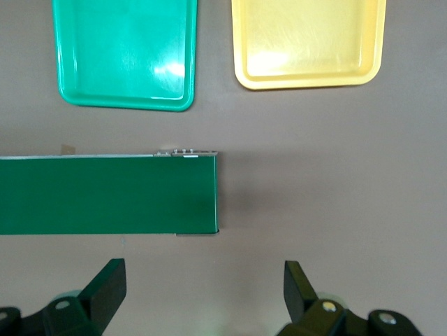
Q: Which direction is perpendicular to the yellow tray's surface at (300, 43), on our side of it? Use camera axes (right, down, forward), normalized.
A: [-0.01, 0.22, -0.98]
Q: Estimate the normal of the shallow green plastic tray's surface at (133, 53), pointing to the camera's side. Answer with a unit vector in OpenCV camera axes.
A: [-0.01, 0.21, -0.98]
